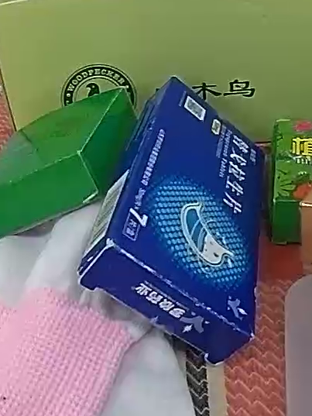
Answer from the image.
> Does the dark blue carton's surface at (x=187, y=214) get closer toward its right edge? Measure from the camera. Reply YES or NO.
NO
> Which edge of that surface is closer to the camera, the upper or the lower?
The lower edge.
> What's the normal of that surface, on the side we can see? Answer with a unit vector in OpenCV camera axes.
x=0.60, y=-0.56, z=-0.57
